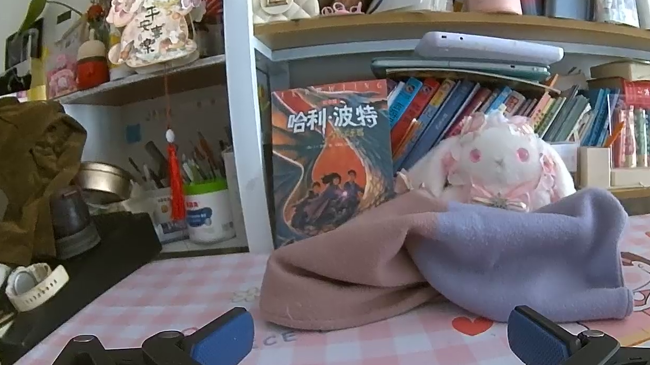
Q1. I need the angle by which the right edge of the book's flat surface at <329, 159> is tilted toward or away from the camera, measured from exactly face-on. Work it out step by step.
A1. Normal (right, down, forward): (-0.31, -0.11, -0.94)
Result: 18 degrees toward the camera

